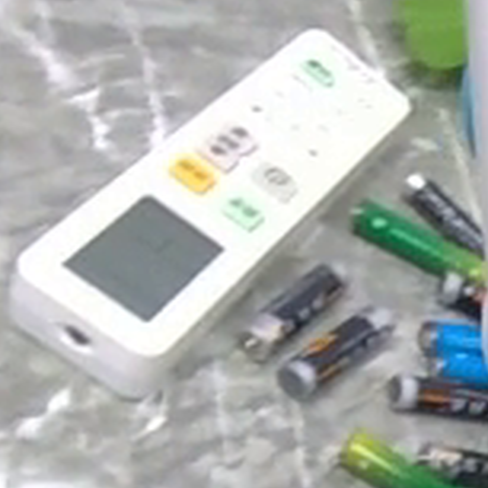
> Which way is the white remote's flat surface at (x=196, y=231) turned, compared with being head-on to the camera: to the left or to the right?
to the right
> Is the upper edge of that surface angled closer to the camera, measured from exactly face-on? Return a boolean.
false
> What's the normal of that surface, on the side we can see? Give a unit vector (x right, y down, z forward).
[0.31, -0.66, -0.68]
